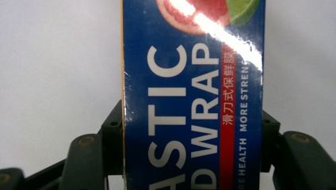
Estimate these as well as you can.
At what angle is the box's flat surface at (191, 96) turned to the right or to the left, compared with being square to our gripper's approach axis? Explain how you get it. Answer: Normal (right, down, forward): [-0.05, 0.11, -0.99]
Fingers: [-0.01, -0.31, 0.95]
Result: To the left by 3 degrees.
